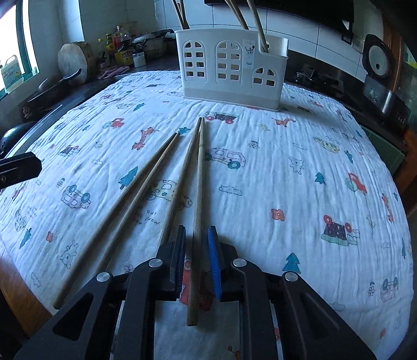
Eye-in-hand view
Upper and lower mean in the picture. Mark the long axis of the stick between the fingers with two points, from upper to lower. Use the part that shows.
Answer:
(x=202, y=120) and (x=192, y=326)
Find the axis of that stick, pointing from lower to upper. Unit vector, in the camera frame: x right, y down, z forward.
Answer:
x=0.00, y=-0.76, z=0.65
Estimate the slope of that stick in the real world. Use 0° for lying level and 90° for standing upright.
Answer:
1°
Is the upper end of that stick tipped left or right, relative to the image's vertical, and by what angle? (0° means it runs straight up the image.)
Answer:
Right by 3°
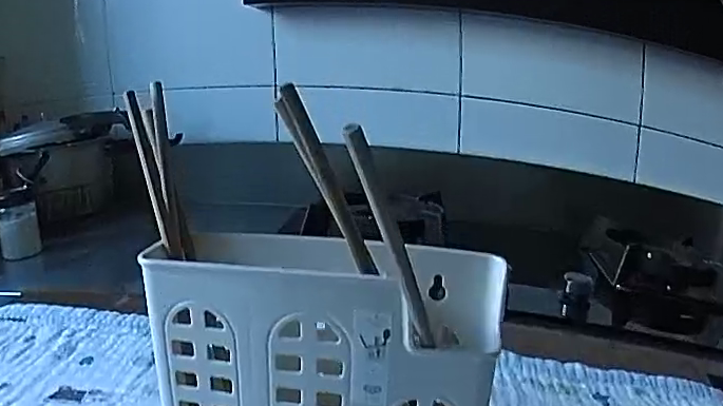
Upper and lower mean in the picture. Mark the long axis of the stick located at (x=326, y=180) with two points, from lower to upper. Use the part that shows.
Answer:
(x=369, y=277) and (x=278, y=86)
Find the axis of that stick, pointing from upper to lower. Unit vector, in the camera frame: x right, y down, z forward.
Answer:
x=0.38, y=0.90, z=0.21
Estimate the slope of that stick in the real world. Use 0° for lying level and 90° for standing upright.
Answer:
66°
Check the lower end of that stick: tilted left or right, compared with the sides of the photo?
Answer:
Right
